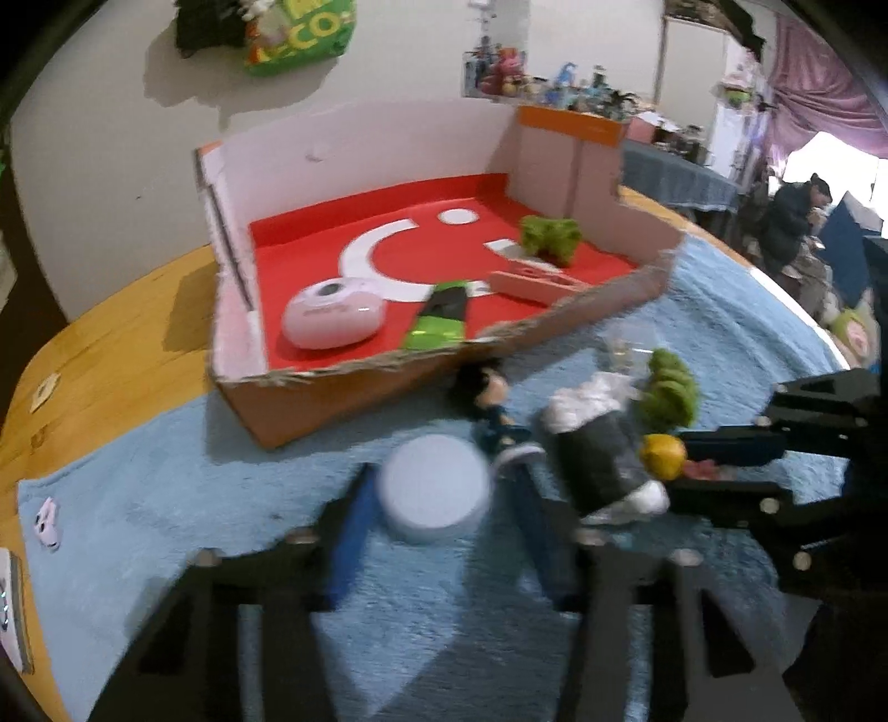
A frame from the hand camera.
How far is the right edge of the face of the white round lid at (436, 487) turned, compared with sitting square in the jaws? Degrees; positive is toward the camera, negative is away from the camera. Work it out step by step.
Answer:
Normal (right, down, forward): [0.01, -0.66, -0.75]
Line between the fingertips: [1.00, 0.01, 0.01]
Result: 0
